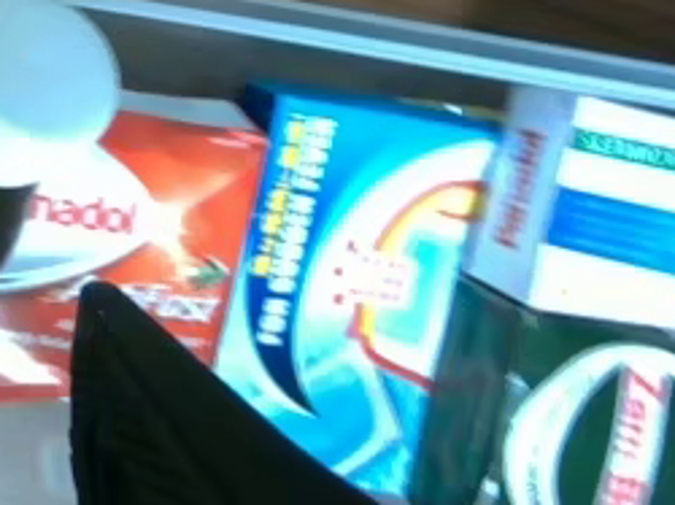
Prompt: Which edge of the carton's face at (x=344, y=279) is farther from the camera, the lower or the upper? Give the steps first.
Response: Normal (right, down, forward): x=0.47, y=0.31, z=-0.83
Result: The lower edge.

